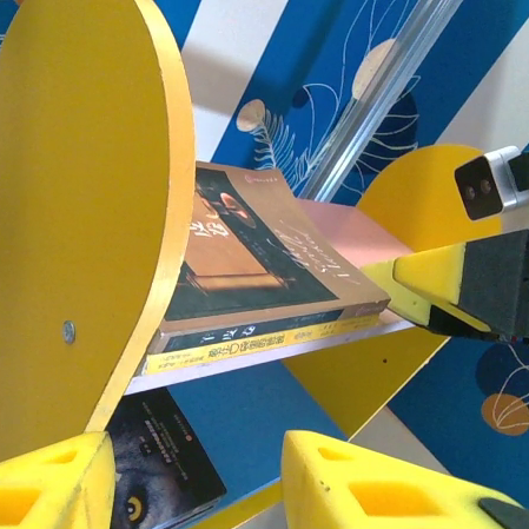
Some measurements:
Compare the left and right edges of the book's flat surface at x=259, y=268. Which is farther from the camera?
right

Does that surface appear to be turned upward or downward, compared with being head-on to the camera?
up

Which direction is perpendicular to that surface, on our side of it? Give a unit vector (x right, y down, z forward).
x=0.52, y=-0.74, z=-0.44

